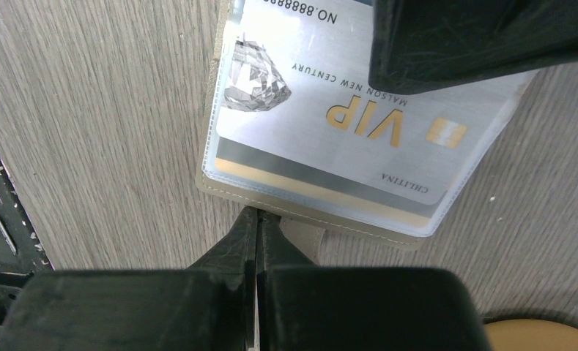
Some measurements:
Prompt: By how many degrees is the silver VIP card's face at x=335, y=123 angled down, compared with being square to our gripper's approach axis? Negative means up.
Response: -21

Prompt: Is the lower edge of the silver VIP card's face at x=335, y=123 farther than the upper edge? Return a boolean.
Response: true

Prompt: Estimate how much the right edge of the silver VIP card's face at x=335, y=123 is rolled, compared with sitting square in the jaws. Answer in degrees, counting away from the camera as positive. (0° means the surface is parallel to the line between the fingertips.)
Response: -9

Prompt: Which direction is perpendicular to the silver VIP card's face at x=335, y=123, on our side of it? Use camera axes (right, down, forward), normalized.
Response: (-0.08, 0.48, -0.88)

